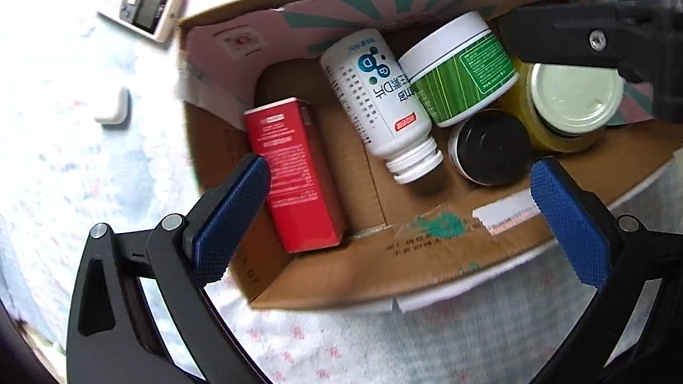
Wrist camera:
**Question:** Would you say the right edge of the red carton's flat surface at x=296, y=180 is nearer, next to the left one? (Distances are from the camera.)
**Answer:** Yes

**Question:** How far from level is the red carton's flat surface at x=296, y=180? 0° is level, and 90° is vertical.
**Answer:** 1 degree

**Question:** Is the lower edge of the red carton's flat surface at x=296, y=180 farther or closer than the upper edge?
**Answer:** Farther

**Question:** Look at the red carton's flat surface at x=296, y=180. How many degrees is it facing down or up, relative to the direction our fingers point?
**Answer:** 25 degrees up

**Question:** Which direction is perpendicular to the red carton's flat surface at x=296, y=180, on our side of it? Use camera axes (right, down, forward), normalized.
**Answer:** (-0.09, 0.20, -0.98)

